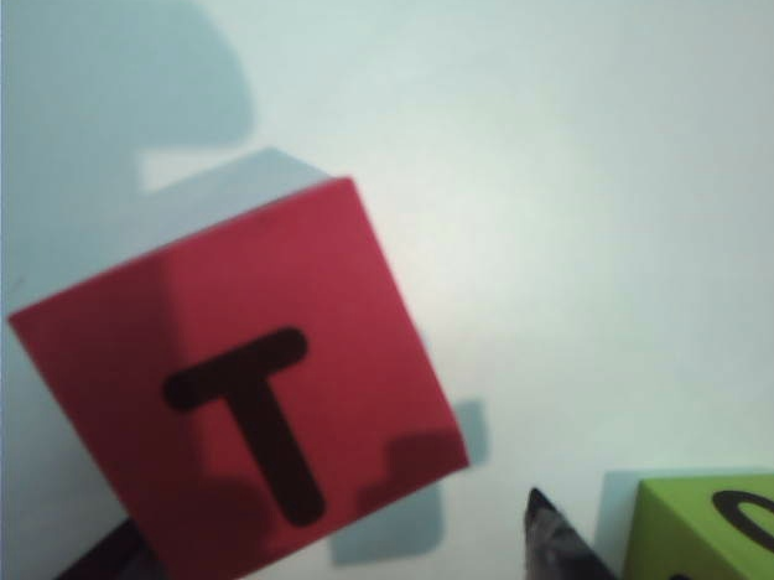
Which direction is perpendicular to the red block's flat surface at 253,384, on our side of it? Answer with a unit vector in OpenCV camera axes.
[0.19, 0.15, -0.97]
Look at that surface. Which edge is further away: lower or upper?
the lower edge
